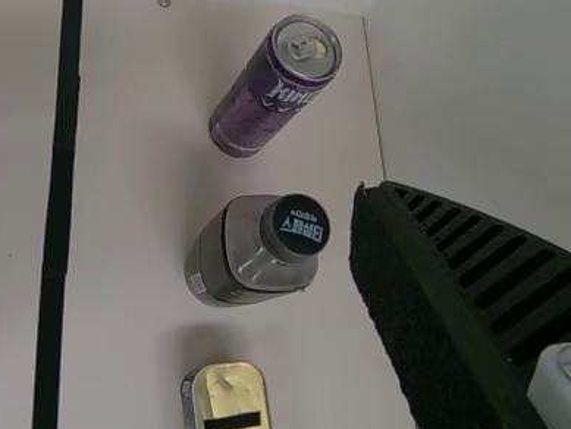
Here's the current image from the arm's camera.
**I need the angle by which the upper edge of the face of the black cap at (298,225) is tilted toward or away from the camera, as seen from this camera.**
away by 16 degrees

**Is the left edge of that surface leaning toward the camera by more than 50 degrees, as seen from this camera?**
no

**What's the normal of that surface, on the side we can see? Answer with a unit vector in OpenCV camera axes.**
x=0.39, y=-0.27, z=-0.88

